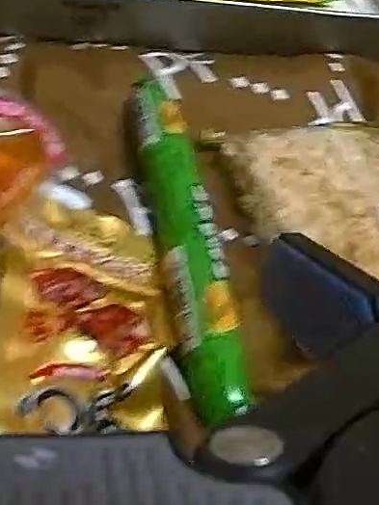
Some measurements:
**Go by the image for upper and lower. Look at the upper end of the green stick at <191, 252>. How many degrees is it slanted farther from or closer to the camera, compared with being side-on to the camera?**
32 deg farther

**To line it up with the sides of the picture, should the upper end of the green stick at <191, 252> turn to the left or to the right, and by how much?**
turn it 13 deg right

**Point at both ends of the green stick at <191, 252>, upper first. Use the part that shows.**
<148, 80> and <229, 423>

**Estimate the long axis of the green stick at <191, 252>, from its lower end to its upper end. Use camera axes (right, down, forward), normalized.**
(-0.21, -0.84, 0.50)

